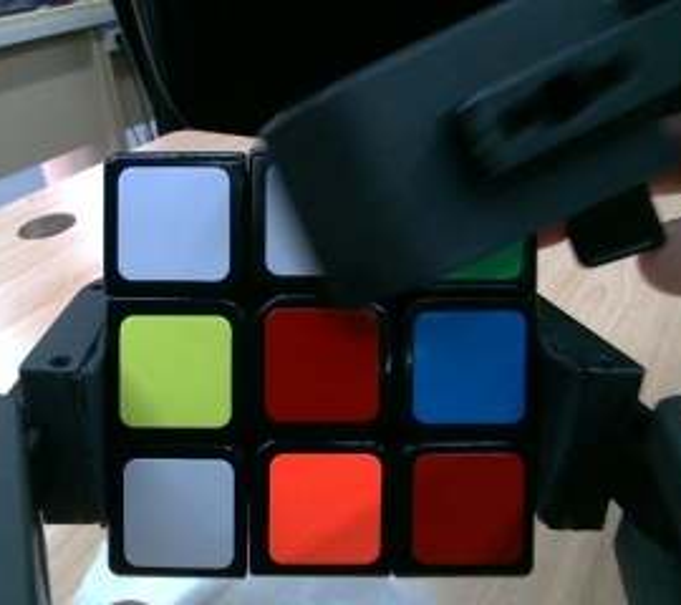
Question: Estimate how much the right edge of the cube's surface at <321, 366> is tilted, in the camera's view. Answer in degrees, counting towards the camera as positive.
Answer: -5

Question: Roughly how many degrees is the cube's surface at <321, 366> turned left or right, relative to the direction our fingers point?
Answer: 3° left

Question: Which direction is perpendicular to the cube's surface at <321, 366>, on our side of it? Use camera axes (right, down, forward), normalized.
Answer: [0.11, 0.06, -0.99]

